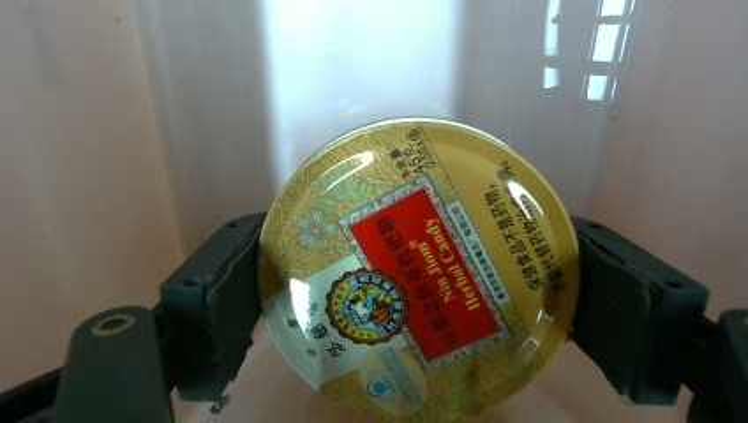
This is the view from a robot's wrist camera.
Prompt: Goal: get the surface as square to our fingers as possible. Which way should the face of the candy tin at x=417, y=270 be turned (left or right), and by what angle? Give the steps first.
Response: Normal (right, down, forward): [-0.08, 0.22, -0.97]
Fingers: [-0.01, -0.31, 0.95]
Result: Turn it right by 5 deg

